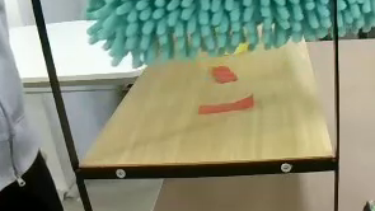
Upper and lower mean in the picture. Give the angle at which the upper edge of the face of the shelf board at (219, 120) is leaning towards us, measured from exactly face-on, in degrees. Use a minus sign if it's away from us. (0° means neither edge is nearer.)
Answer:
-63
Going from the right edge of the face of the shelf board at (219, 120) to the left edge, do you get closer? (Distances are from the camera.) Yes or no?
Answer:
No
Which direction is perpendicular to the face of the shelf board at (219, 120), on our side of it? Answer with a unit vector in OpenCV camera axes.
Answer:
x=-0.14, y=-0.90, z=-0.41
